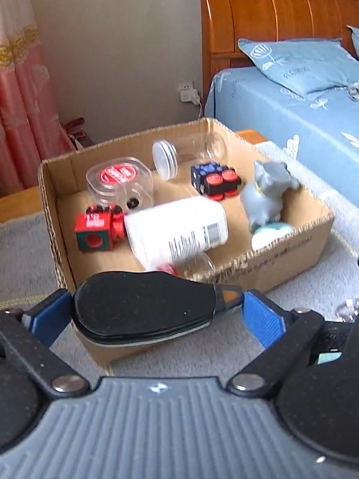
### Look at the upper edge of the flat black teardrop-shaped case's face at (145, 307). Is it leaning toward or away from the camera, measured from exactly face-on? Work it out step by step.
Normal (right, down, forward): x=0.07, y=-0.63, z=-0.78
Result: Away from the camera.

